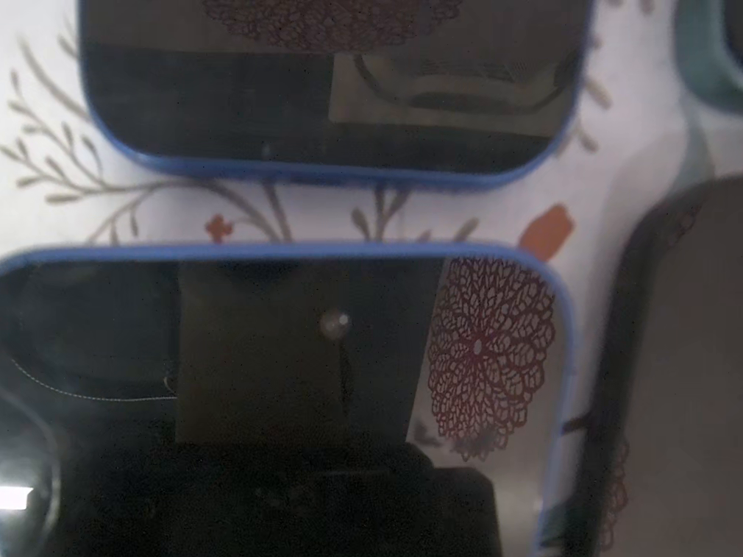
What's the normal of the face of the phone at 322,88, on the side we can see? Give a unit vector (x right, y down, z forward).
[0.15, -0.04, -0.99]
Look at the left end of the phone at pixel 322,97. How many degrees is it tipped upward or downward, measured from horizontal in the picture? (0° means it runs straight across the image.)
up by 2 degrees
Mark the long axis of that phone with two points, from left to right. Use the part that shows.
84,90 and 573,106
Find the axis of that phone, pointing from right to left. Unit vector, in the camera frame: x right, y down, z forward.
[-0.99, -0.07, -0.14]
